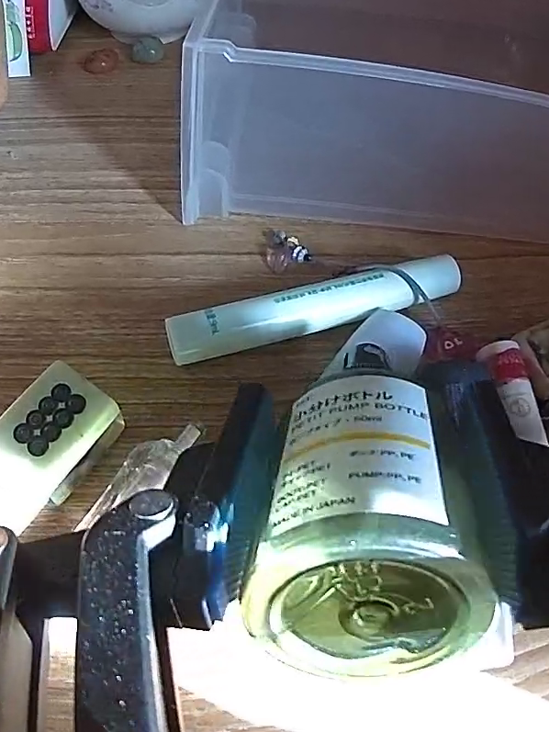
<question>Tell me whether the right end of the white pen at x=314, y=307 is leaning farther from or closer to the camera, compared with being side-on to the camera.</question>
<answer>Farther.</answer>
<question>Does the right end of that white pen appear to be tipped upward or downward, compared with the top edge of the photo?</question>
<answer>Up.</answer>
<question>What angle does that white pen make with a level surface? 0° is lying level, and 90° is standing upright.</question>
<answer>1°.</answer>
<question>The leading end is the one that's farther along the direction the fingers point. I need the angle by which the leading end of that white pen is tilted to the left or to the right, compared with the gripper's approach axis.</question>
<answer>62° right.</answer>
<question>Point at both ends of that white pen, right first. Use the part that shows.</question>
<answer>x=459, y=267 and x=168, y=345</answer>
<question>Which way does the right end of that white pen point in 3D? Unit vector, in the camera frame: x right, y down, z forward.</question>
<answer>x=0.93, y=-0.28, z=0.24</answer>
